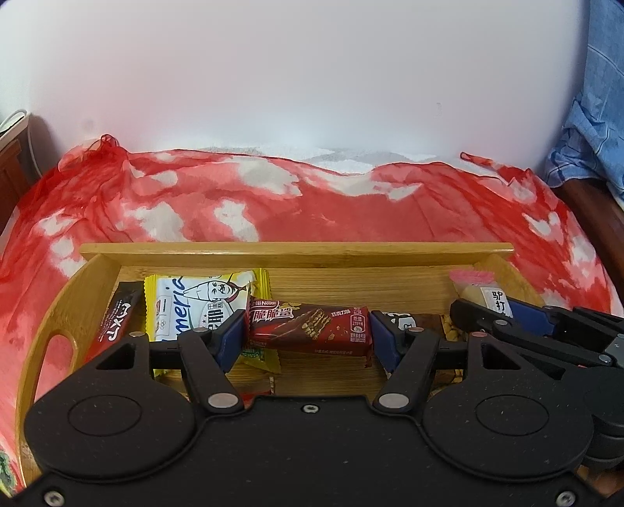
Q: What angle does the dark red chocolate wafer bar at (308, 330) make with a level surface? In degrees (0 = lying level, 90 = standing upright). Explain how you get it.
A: Ends: right (372, 335); left (243, 321)
Axis, left to right (right, down, forward): x=0.99, y=0.10, z=-0.04
Up: x=0.06, y=-0.68, z=-0.73
Result: 1°.
